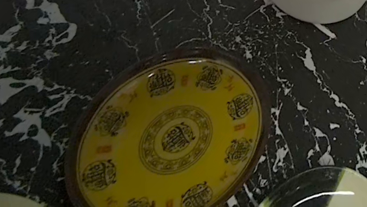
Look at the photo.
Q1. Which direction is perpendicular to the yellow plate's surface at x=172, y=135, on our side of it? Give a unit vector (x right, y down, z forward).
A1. [0.17, -0.49, -0.85]

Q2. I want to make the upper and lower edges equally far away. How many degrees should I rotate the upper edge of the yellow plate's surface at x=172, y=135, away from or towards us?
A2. Turn it towards us by 28°

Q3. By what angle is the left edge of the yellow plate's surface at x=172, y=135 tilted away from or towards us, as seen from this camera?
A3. Towards us by 10°

